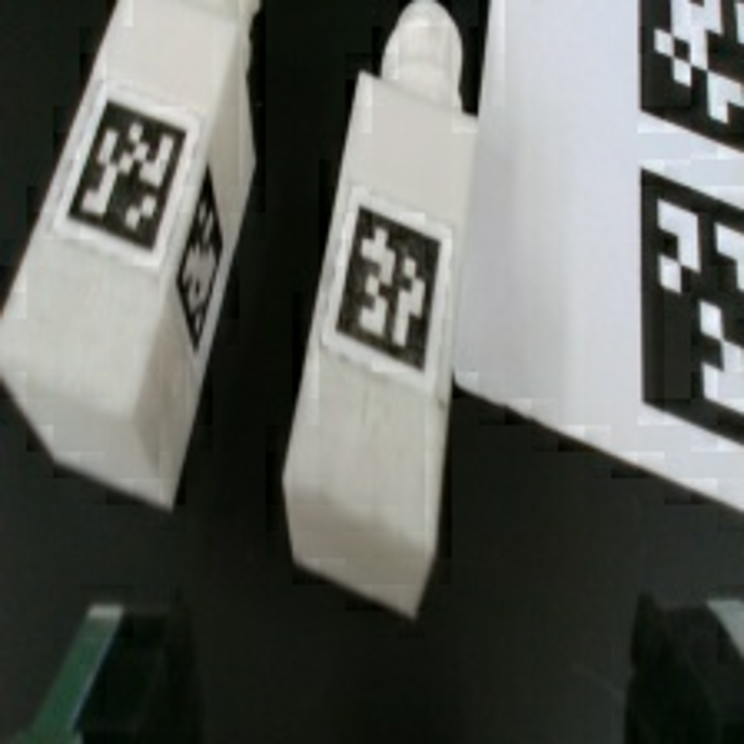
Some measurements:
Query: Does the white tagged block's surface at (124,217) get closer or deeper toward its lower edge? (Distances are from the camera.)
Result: Closer
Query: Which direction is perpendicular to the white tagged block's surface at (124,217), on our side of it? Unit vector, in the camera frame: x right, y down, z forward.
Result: [0.07, -0.45, -0.89]
